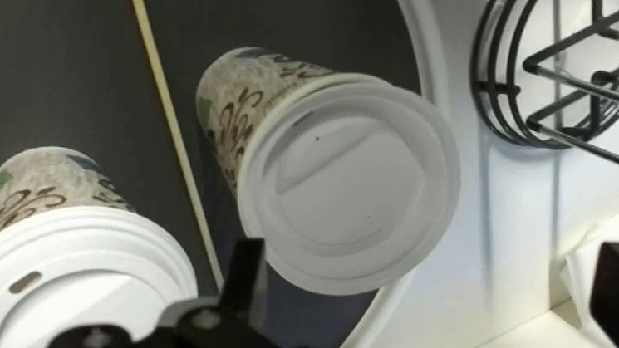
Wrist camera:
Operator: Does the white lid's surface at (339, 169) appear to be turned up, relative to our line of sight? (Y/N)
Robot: N
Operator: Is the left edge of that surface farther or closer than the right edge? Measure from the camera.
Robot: closer
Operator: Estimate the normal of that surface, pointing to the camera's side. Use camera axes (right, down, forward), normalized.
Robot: [0.38, 0.44, -0.81]
